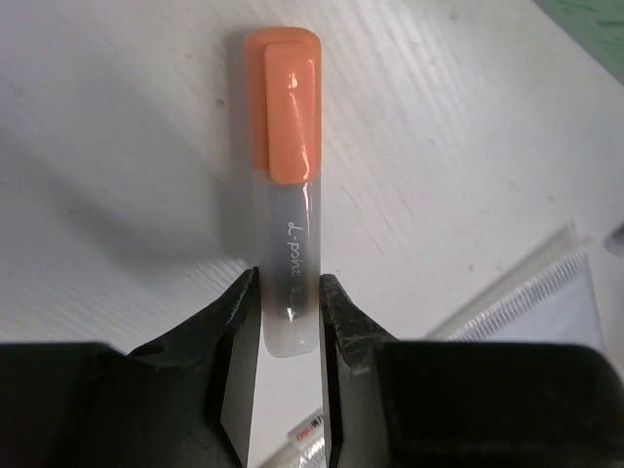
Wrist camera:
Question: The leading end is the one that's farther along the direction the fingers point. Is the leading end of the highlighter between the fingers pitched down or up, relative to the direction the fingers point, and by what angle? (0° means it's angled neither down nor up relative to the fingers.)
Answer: up by 66 degrees

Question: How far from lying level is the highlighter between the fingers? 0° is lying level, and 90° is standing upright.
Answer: 0 degrees

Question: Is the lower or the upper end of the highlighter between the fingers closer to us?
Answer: upper

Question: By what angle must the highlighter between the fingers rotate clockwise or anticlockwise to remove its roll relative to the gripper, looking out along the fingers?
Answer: 0 degrees

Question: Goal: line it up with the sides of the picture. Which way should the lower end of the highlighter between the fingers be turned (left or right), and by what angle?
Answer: turn it left by 1 degree

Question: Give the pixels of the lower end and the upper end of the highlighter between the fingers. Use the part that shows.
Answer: (289, 356) and (282, 27)

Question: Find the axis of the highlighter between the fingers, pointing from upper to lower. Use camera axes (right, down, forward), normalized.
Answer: (-0.01, 0.89, 0.45)

